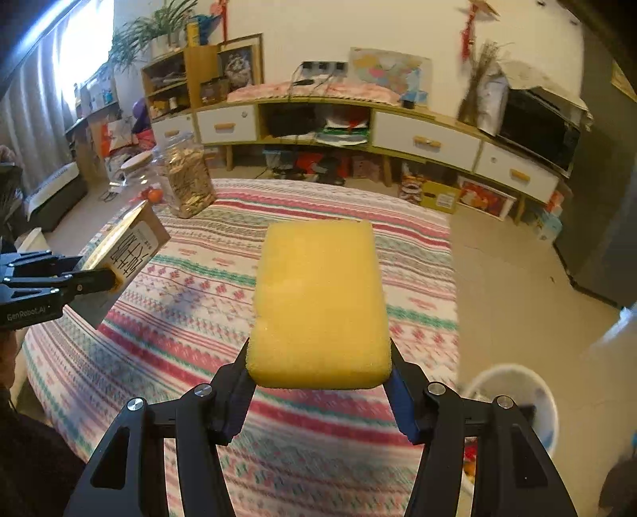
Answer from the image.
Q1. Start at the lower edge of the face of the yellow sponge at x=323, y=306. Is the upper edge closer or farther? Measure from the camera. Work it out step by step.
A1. Normal (right, down, forward): x=-0.06, y=-0.61, z=-0.79
Result: farther

